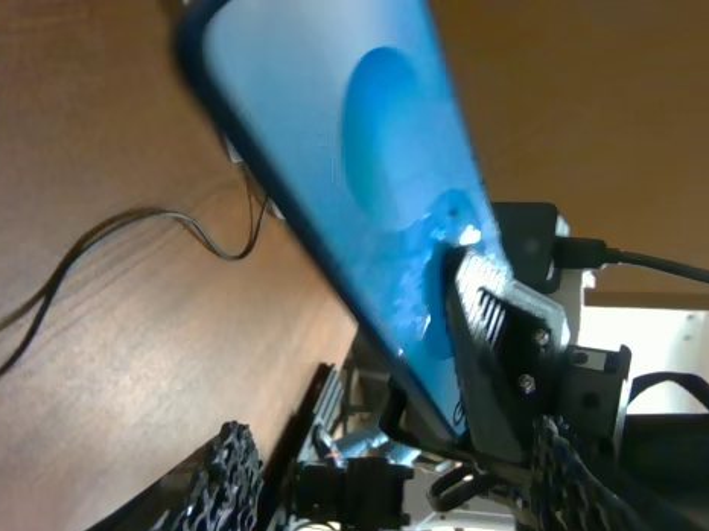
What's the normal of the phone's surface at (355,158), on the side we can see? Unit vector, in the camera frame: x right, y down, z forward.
x=0.76, y=0.17, z=-0.62
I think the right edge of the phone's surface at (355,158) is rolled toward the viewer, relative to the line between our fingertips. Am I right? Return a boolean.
False
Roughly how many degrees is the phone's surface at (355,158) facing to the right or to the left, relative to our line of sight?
To the right by 50 deg.
